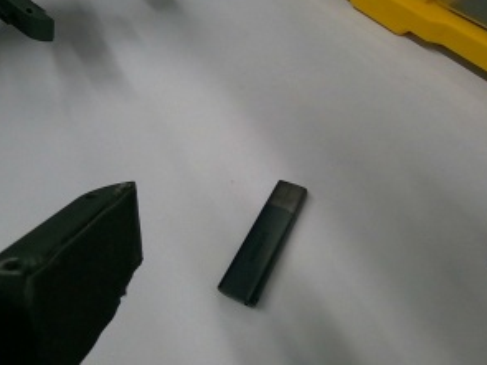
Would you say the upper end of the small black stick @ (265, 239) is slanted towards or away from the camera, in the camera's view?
Away from the camera.
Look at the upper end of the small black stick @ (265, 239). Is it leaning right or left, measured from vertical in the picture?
Right.
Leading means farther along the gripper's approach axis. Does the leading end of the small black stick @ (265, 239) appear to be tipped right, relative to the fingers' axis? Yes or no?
Yes.
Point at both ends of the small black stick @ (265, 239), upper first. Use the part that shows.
(294, 183) and (234, 299)
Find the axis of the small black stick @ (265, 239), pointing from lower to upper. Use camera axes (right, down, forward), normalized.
x=0.47, y=-0.78, z=0.42
